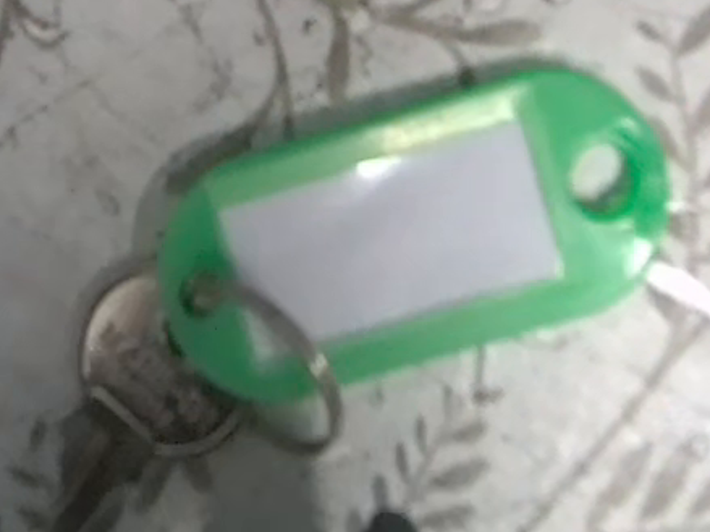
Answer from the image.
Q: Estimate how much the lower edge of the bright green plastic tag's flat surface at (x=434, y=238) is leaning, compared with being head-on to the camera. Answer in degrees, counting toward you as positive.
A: -16
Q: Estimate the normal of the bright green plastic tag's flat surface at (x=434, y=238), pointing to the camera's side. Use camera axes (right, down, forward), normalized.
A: [0.10, 0.30, -0.95]
